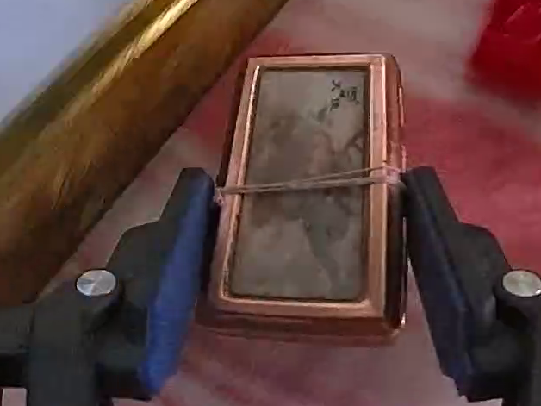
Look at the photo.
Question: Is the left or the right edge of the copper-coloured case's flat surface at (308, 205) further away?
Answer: Left.

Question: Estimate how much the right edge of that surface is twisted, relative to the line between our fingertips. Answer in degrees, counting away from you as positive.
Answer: -10

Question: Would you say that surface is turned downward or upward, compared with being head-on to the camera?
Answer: Up.

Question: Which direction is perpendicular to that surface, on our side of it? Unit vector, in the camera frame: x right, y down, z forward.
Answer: x=-0.22, y=-0.40, z=-0.89

